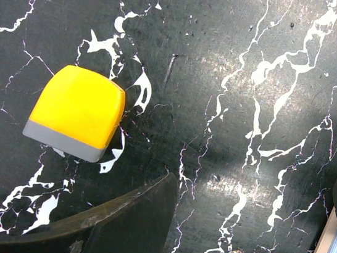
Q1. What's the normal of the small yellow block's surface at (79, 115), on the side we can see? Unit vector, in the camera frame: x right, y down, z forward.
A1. (-0.02, 0.04, -1.00)

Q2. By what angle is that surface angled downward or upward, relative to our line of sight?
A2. 1 degree downward

